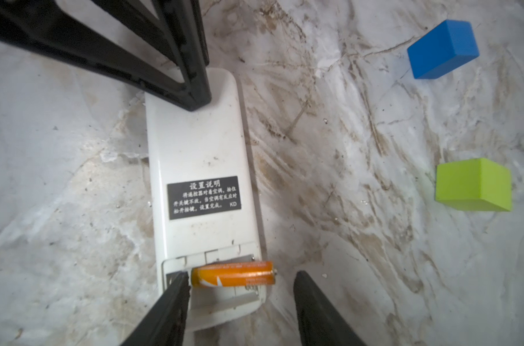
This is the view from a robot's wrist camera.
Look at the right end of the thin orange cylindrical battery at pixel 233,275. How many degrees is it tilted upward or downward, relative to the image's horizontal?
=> 2 deg up
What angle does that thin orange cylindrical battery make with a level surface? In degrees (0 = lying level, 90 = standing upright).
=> 18 deg
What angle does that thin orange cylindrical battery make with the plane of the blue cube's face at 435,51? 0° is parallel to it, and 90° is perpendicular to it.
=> 72 deg
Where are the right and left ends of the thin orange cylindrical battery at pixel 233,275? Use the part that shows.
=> 274,273 and 191,276
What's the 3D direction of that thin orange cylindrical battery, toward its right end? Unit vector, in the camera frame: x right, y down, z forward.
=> x=1.00, y=-0.07, z=0.04
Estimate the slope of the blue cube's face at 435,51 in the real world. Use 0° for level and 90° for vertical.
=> 90 deg
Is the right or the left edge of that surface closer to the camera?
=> Right
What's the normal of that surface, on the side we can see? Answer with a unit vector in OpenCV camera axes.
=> x=-0.93, y=0.11, z=-0.34
